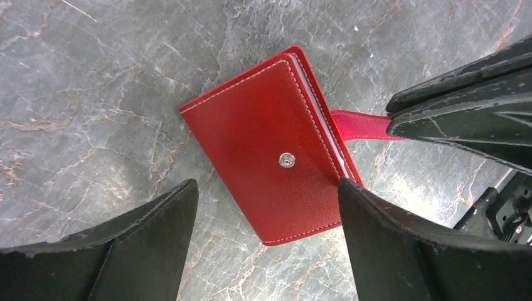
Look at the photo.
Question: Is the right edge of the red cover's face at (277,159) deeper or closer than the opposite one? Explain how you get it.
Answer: Normal (right, down, forward): x=-0.19, y=0.36, z=-0.91
Result: Closer

